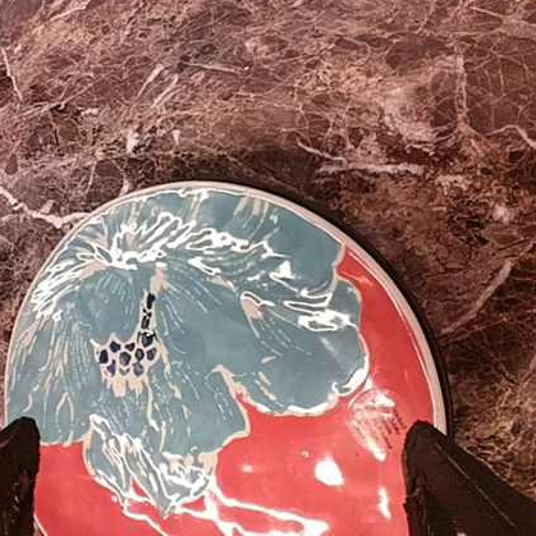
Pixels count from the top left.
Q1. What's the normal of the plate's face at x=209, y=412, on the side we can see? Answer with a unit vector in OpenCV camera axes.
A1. [-0.34, -0.09, -0.94]

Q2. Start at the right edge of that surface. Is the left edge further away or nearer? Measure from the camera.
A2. Further away

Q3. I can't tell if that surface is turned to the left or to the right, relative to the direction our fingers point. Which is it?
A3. Left

